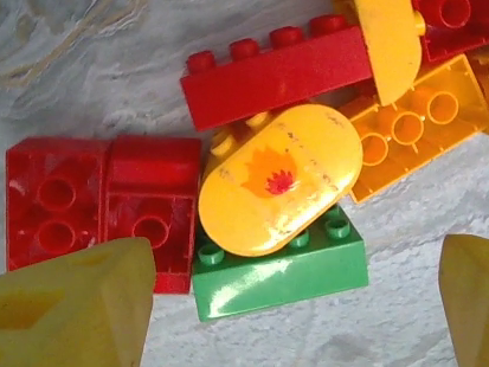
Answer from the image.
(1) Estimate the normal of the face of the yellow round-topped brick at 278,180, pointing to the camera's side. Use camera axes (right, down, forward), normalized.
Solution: x=0.05, y=0.33, z=-0.94
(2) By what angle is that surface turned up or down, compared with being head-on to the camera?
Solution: 19° down
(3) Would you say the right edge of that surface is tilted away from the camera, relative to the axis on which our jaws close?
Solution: yes
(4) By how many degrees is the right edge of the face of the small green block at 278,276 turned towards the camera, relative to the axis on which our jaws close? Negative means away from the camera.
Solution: -10
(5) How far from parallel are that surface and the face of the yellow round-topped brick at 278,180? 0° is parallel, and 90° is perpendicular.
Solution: 1°
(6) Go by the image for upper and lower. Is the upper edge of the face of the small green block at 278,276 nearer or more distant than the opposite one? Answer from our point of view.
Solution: nearer
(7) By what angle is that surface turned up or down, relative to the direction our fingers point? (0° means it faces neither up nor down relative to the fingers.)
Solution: 17° up
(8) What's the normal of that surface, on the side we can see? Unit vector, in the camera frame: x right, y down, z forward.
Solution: x=0.07, y=0.33, z=-0.94
